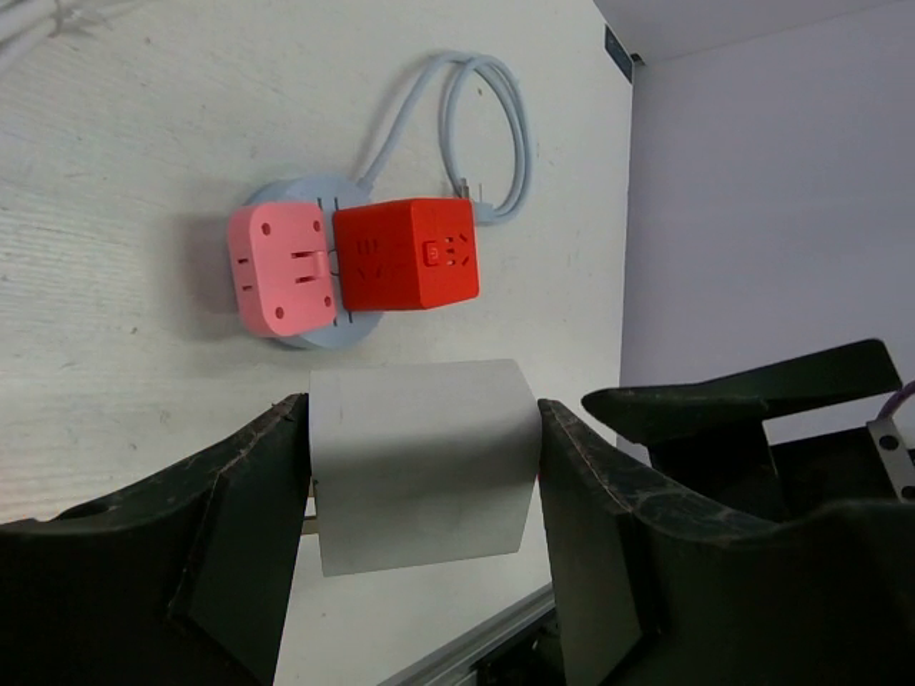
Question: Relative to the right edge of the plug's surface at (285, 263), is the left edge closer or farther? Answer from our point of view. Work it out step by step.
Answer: Normal (right, down, forward): [0.89, 0.00, -0.46]
Result: Closer

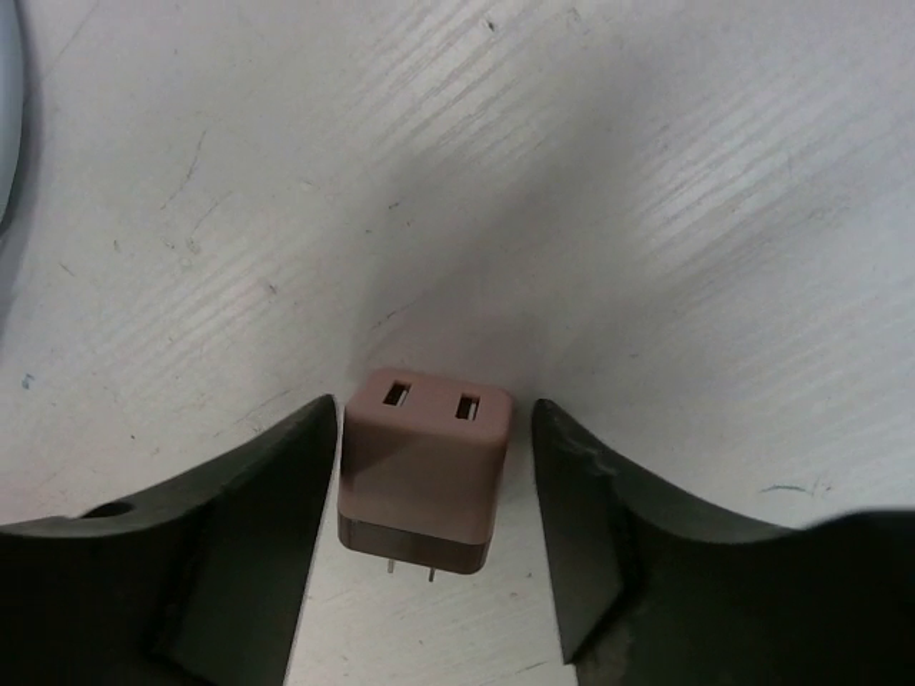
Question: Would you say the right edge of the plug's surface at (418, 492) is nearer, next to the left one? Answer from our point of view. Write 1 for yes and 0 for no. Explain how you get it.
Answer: Normal (right, down, forward): [-0.16, 0.39, -0.91]
Result: 1

